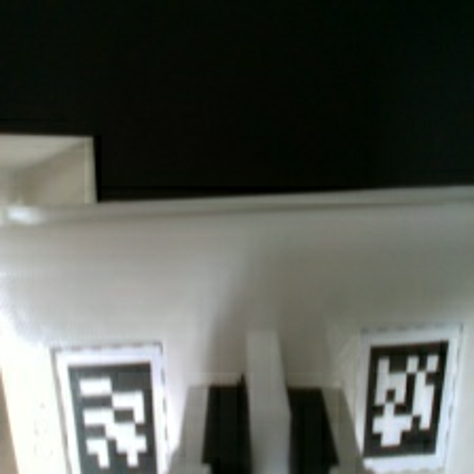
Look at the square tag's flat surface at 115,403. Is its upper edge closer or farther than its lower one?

closer

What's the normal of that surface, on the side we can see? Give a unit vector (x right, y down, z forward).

[0.01, 0.31, -0.95]

